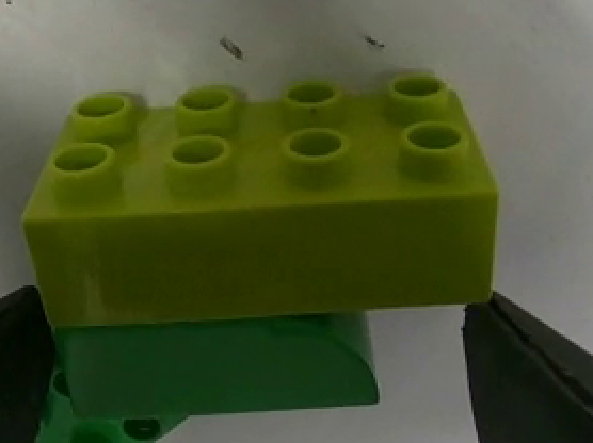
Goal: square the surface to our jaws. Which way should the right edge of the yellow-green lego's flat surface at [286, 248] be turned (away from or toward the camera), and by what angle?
Turn it 1 degree toward the camera
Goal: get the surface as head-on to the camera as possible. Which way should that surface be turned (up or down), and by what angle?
Turn it 33 degrees up
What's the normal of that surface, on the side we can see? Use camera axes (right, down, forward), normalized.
(0.02, 0.52, -0.85)
